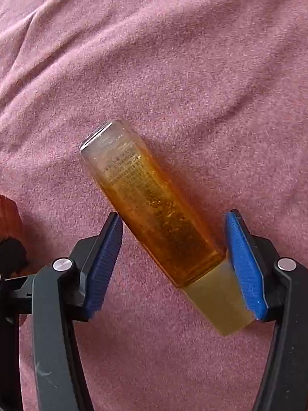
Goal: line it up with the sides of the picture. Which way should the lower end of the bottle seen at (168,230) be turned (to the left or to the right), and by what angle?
Turn it to the left by 36°.
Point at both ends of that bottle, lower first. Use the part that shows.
(244,326) and (98,128)
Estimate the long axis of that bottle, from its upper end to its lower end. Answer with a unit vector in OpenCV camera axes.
[0.57, 0.81, -0.10]
